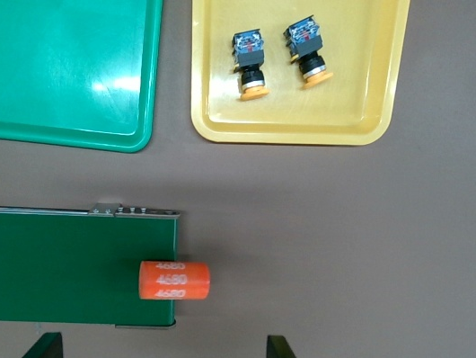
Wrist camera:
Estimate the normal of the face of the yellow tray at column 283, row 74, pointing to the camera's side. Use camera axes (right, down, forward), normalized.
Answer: (0.16, 0.14, -0.98)
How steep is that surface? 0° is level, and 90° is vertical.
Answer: 0 degrees
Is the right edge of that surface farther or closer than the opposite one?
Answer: farther
